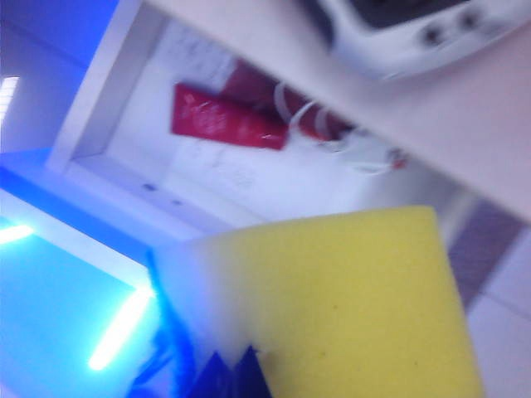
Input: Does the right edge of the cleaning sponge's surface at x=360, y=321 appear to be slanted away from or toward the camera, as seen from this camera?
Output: Away
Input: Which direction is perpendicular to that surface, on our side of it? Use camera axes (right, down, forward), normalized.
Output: (0.41, -0.34, -0.85)
